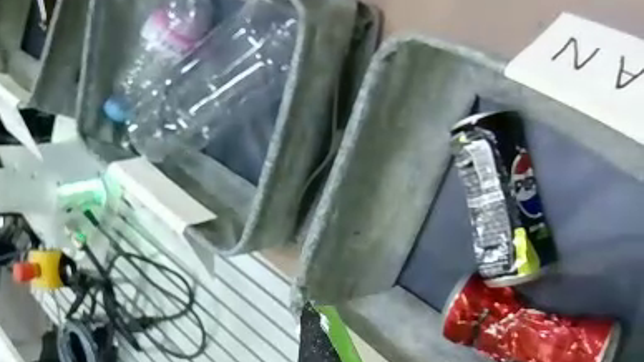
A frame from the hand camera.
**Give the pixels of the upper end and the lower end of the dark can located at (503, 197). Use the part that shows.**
(479, 113) and (522, 282)

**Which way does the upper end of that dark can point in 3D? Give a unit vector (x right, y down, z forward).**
[-0.25, -0.96, 0.11]

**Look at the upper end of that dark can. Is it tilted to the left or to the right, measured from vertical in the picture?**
Left.

